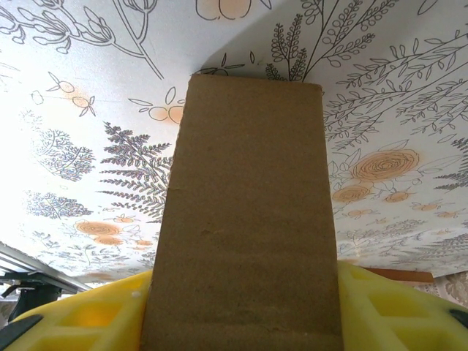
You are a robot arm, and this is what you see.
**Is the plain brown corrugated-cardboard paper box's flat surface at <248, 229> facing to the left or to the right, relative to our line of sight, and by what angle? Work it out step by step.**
Normal (right, down, forward): x=0.07, y=-0.39, z=-0.92
Result: right by 7 degrees

